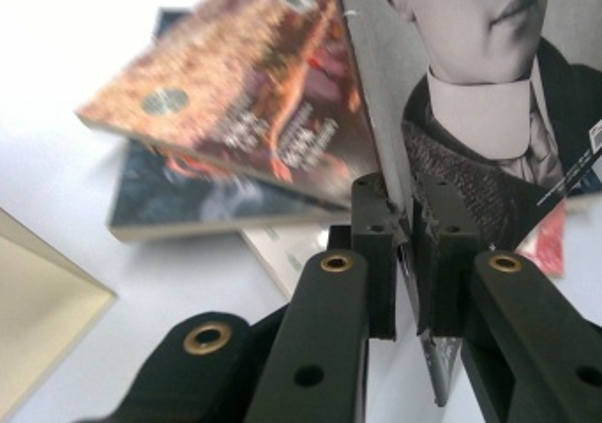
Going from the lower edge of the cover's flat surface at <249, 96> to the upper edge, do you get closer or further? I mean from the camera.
Further

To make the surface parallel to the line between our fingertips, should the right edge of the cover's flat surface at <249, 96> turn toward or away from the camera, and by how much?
Turn it toward the camera by 7°

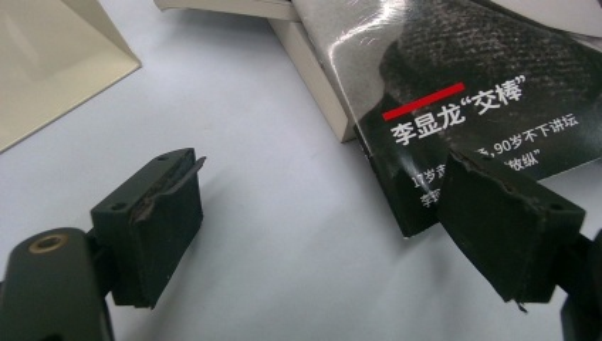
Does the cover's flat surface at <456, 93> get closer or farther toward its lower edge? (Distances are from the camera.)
Closer

